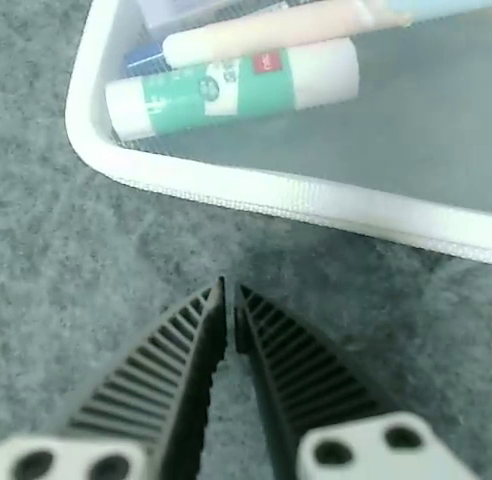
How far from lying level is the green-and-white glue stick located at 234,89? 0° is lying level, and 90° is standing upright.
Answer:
1°
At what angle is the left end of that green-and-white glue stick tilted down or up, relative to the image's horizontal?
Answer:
12° down
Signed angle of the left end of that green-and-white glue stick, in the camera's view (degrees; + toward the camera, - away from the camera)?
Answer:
-2
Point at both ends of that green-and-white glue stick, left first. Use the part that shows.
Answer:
109,115 and 357,62
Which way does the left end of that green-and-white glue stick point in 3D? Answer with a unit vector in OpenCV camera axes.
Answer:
[-0.98, 0.20, 0.07]
